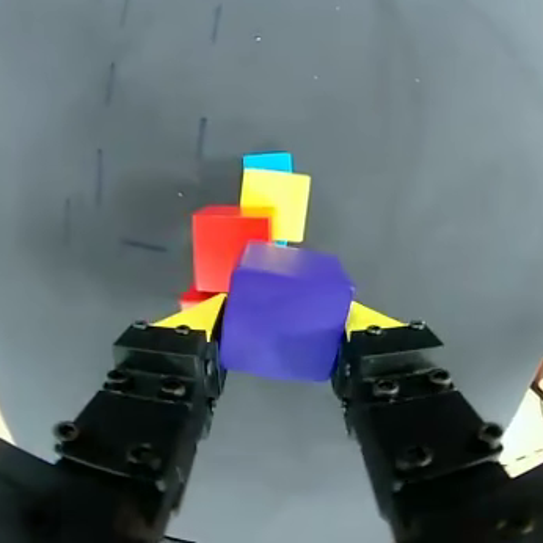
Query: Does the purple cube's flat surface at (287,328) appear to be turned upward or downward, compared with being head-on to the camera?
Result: Down
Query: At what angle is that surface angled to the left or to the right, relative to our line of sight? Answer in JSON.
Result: {"direction": "left", "degrees": 2}
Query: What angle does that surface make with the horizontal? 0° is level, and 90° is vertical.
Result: 2 degrees
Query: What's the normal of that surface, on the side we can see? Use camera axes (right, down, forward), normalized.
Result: x=-0.07, y=0.33, z=-0.94
